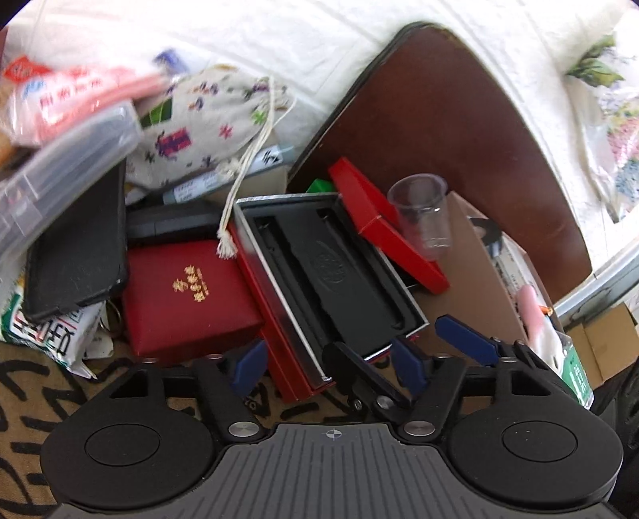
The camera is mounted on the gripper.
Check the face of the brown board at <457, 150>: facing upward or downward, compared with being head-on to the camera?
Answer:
downward
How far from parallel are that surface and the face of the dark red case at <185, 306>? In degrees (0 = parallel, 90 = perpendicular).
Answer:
88°
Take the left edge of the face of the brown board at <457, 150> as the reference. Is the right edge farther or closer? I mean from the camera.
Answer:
farther
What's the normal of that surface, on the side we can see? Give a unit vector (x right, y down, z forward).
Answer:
[0.14, 0.75, -0.64]
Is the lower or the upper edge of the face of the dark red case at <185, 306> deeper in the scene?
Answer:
the upper edge
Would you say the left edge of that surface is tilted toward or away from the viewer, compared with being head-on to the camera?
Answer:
toward the viewer
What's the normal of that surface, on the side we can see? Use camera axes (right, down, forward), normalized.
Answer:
[0.51, -0.59, -0.63]
